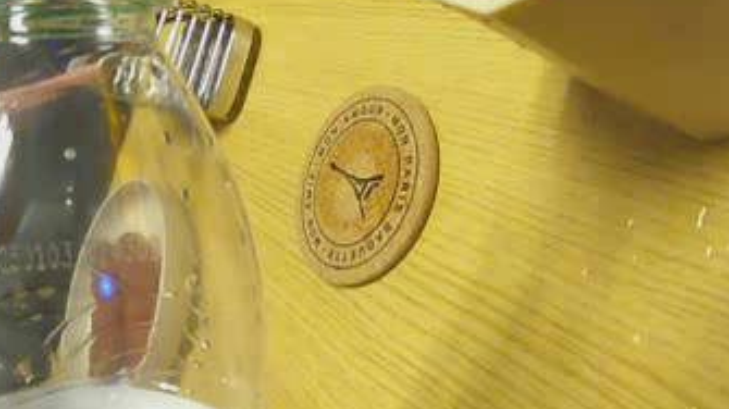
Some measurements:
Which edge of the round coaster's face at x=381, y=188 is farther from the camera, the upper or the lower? the upper edge
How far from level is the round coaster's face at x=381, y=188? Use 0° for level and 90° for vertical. 3°
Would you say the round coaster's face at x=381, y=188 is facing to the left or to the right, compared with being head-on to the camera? to the left
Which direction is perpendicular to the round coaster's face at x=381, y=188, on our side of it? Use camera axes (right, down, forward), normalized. [-0.74, -0.30, -0.59]
